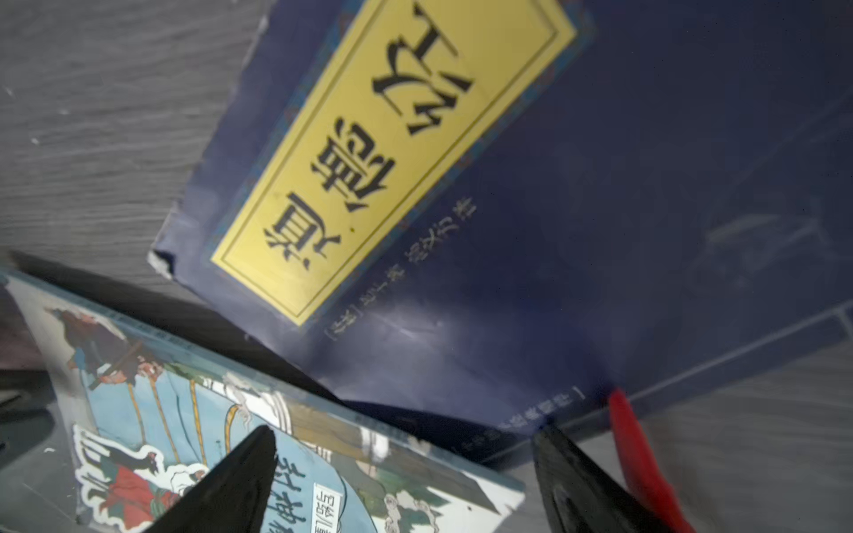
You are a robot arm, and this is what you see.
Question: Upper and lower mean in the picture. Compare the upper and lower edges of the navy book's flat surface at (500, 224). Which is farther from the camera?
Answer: the lower edge

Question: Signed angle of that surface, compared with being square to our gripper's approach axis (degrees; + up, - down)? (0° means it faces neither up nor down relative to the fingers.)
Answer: -4

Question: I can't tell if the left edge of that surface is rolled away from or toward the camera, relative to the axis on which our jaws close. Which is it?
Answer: away from the camera

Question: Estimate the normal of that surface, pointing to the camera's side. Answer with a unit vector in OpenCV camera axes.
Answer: [-0.13, 0.49, -0.86]

